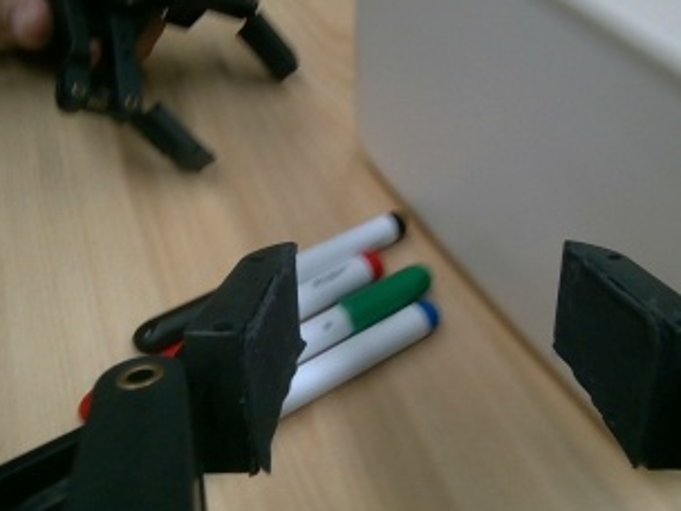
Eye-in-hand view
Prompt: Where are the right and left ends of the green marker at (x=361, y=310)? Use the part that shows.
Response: (x=429, y=273) and (x=292, y=348)

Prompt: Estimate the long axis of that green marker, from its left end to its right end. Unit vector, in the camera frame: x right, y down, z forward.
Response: (0.86, -0.42, 0.31)

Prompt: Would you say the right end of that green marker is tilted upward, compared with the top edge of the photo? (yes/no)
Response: yes

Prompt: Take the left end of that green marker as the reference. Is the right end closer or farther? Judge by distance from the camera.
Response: farther

